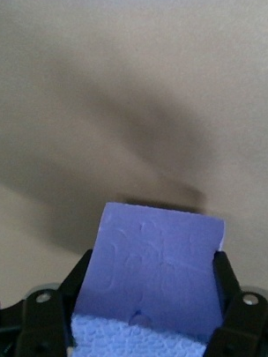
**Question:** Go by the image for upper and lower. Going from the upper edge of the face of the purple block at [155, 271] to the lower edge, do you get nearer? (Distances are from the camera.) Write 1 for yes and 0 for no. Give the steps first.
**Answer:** Normal (right, down, forward): (0.06, -0.76, -0.64)
Result: 1

